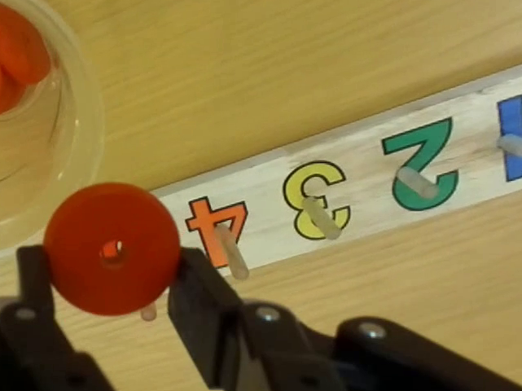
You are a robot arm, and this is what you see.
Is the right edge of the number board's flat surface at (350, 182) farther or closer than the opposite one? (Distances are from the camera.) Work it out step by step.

Normal (right, down, forward): (0.24, 0.41, -0.88)
Result: Farther

